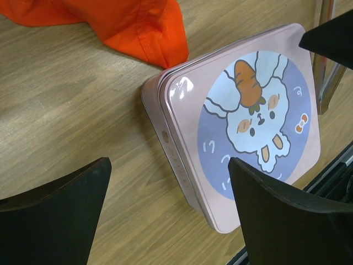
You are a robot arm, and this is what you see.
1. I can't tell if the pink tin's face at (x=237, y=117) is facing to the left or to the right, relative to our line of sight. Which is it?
right
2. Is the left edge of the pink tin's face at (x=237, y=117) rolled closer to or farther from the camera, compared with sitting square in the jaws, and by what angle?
closer by 25°
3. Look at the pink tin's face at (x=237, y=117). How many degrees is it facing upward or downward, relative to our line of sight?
down by 8°
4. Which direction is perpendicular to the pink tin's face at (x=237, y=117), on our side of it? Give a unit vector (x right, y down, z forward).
x=0.42, y=0.17, z=-0.89
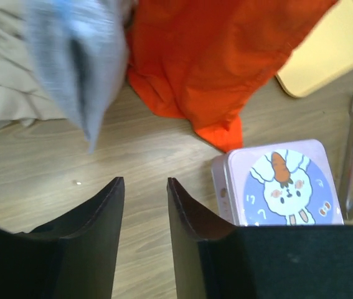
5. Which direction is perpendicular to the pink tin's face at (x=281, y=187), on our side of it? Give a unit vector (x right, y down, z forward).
x=0.31, y=-0.18, z=-0.93
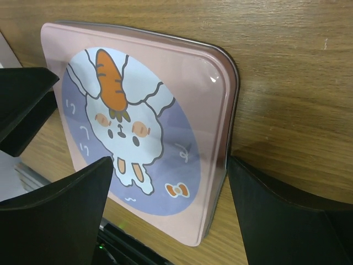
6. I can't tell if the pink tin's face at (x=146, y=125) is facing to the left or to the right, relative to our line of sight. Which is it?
left
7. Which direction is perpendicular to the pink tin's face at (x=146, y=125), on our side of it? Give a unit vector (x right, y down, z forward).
x=-0.53, y=0.43, z=-0.73
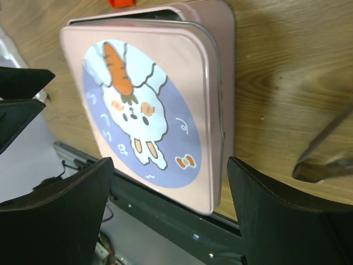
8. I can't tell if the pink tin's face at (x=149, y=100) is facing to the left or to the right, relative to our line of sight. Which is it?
left
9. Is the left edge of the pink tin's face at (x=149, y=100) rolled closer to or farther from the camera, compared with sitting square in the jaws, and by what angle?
farther by 38°
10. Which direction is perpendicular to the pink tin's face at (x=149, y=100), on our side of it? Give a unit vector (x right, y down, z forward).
x=-0.62, y=0.50, z=-0.61
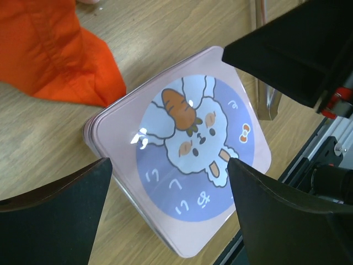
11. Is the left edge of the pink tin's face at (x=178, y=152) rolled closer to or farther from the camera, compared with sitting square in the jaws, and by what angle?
closer by 29°
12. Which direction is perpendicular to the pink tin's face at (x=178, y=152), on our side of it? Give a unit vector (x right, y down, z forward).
x=0.48, y=0.06, z=-0.88
